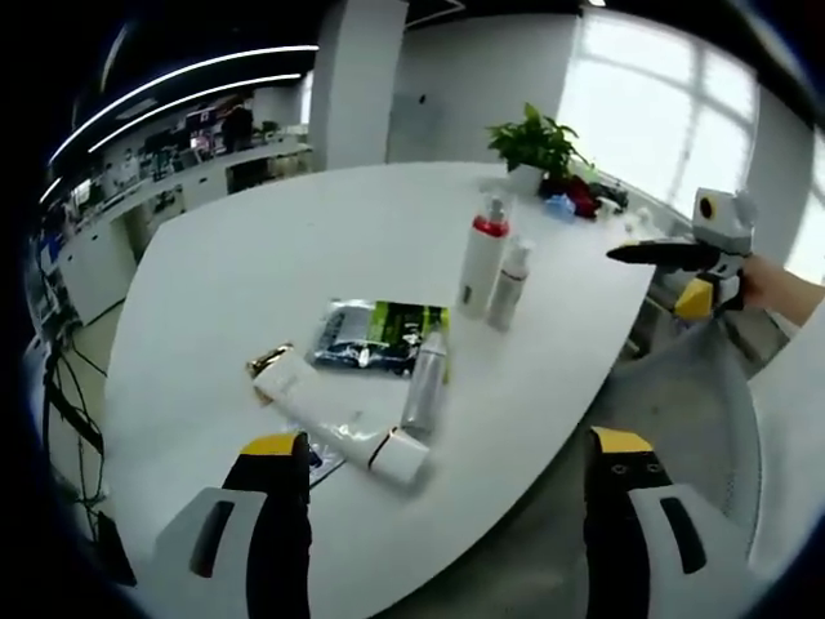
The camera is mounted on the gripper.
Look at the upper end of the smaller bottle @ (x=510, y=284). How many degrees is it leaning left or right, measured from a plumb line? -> 0 degrees.
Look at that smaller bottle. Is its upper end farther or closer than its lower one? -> Closer.
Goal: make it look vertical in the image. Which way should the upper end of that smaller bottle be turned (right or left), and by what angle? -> Turn it left by 18 degrees.
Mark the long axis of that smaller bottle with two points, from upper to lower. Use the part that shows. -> (x=524, y=239) and (x=495, y=328)
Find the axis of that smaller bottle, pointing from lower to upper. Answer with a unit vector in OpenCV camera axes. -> x=0.06, y=-0.77, z=-0.63
